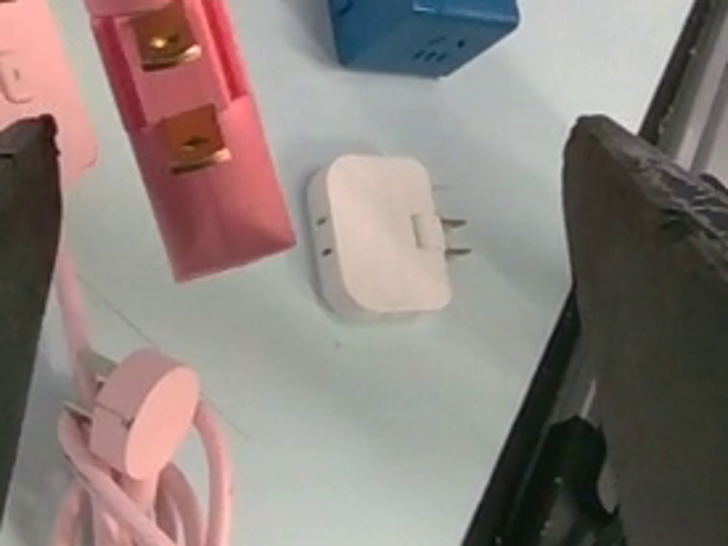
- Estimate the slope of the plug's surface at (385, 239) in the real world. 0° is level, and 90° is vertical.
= 1 degree
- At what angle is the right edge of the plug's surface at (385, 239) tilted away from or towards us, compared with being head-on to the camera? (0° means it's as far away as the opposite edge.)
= 36 degrees away
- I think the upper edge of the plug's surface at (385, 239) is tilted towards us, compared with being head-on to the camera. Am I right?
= No
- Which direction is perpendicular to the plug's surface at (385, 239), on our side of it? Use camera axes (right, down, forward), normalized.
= (0.55, -0.25, -0.80)
